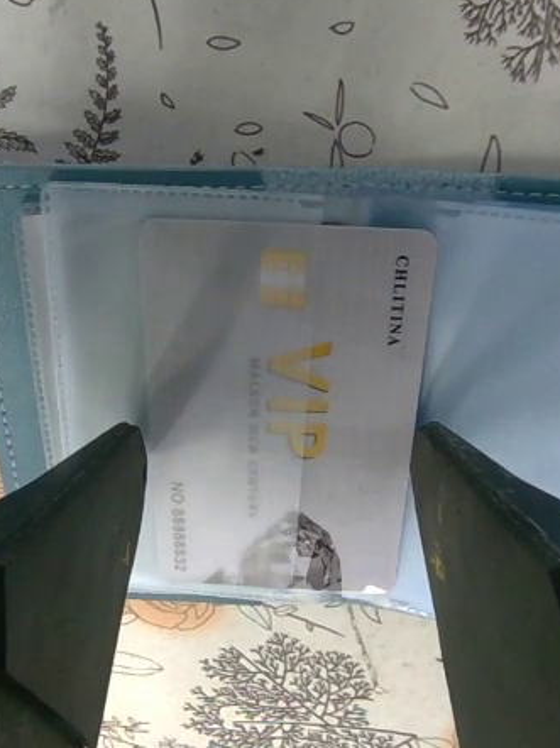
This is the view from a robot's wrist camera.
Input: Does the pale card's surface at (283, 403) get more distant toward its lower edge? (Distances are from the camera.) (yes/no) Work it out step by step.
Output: Normal (right, down, forward): [-0.07, 0.44, -0.90]
Result: yes
